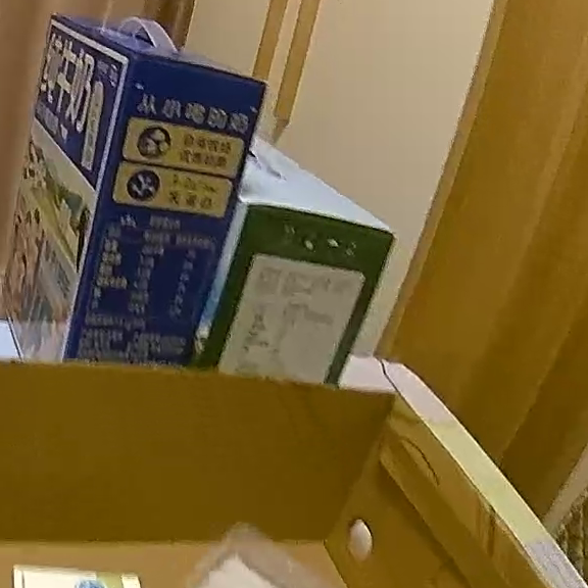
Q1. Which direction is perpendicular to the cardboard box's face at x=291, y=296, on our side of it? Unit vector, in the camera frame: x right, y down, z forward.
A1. [0.42, 0.45, -0.79]

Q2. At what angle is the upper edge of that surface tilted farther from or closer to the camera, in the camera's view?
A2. 30 deg closer to the camera.

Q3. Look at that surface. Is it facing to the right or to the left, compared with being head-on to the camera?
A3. To the right.

